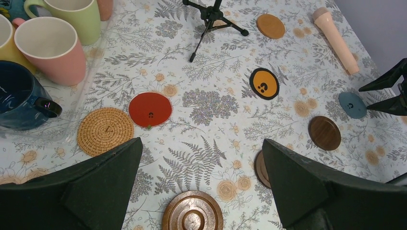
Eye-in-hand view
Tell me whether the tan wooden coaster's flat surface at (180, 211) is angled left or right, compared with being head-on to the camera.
right

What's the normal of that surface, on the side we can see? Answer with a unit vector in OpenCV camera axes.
(0.35, -0.25, -0.90)

